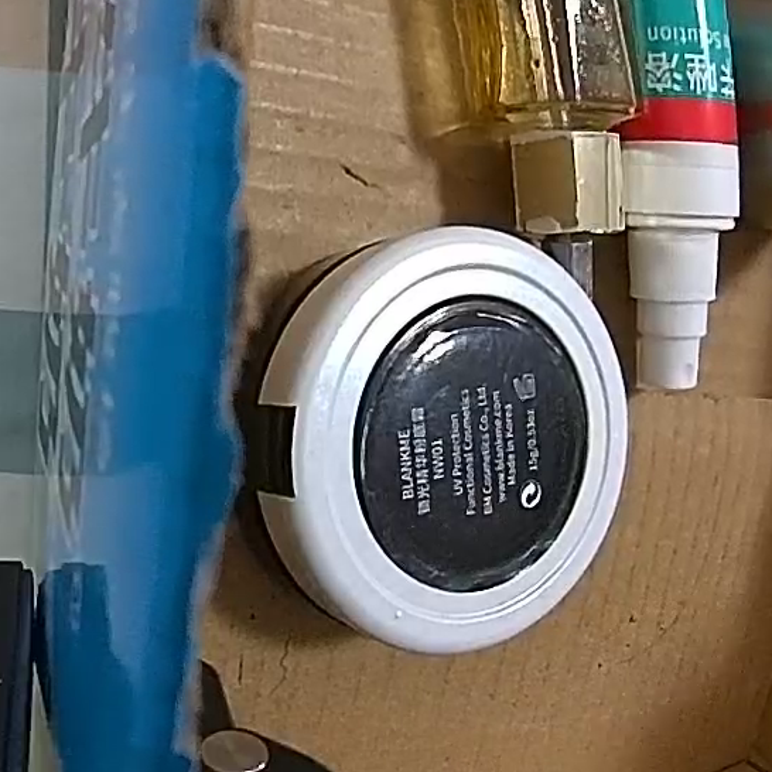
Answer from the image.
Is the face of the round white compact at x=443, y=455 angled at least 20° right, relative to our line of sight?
Yes.
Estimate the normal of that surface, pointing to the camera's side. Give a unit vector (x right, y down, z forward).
[0.48, 0.03, -0.87]
